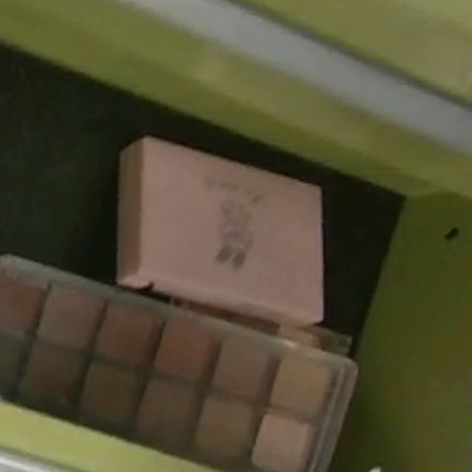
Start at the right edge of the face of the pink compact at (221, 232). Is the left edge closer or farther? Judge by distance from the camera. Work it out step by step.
Normal (right, down, forward): (0.70, -0.30, -0.65)
Result: Closer.
